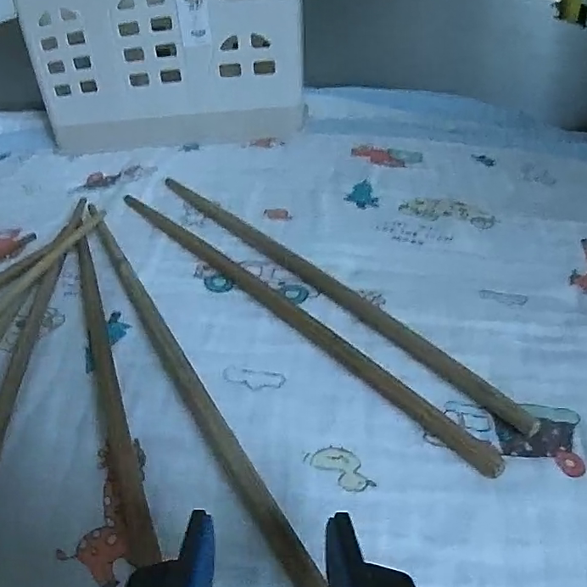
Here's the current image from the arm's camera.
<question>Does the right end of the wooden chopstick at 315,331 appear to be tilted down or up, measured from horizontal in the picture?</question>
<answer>Down.</answer>
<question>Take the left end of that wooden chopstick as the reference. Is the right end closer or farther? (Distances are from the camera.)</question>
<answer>Closer.</answer>
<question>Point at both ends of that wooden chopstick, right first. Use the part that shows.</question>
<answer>499,474 and 124,197</answer>
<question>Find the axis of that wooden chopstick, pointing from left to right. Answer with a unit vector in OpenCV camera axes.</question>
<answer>x=0.67, y=0.46, z=-0.59</answer>
